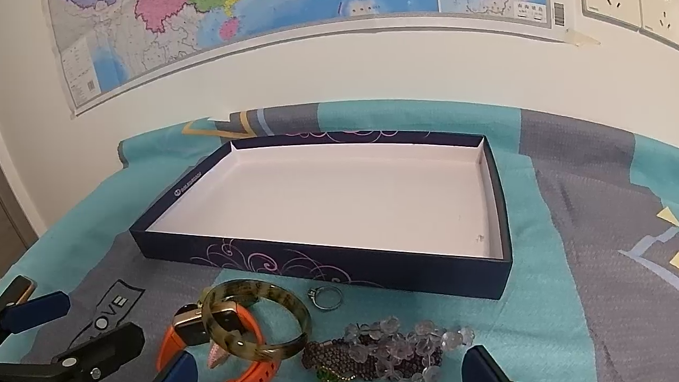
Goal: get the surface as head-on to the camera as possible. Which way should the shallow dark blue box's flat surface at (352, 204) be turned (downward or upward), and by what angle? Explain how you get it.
Normal (right, down, forward): x=-0.14, y=-0.85, z=-0.51
Result: Turn it 56° down
